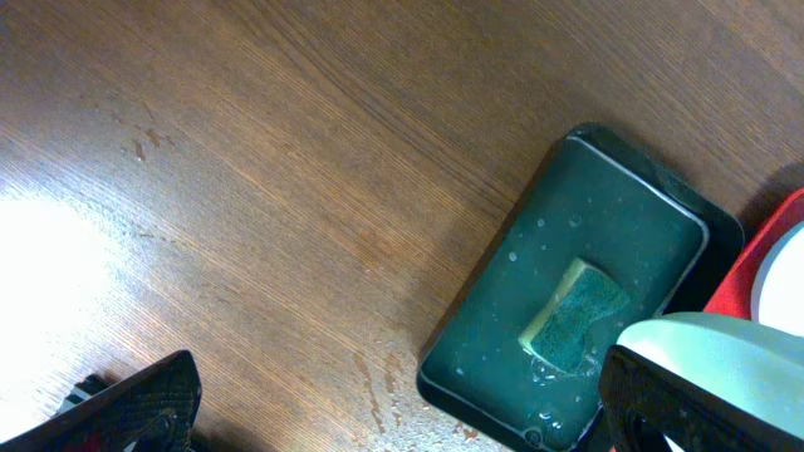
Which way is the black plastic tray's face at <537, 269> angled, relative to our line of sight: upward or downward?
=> Downward
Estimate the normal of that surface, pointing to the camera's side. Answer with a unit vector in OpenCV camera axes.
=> [0.07, 0.08, -0.99]
